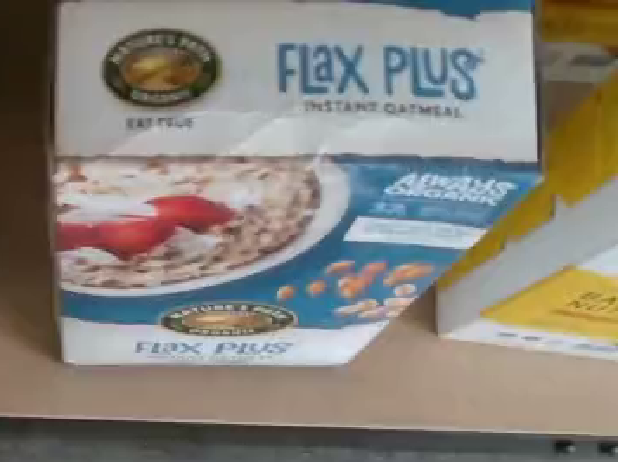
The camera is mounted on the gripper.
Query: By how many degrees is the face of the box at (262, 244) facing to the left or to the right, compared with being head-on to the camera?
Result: 6 degrees right
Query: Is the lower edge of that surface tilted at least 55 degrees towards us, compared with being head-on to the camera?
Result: no
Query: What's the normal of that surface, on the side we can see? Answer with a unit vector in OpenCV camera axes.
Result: [0.06, 0.91, -0.40]
